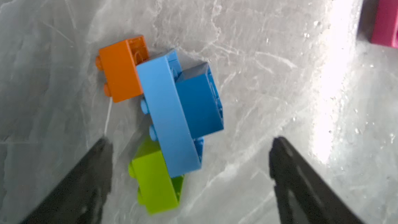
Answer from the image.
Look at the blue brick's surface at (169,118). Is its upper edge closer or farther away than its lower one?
closer
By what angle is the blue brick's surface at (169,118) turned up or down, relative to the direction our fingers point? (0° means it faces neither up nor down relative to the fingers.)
27° up
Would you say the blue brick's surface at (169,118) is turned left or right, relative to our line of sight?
left
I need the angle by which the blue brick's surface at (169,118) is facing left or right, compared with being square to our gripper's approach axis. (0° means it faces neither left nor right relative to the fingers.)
5° left
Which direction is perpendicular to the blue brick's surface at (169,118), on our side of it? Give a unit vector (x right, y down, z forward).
x=-0.07, y=0.35, z=-0.93
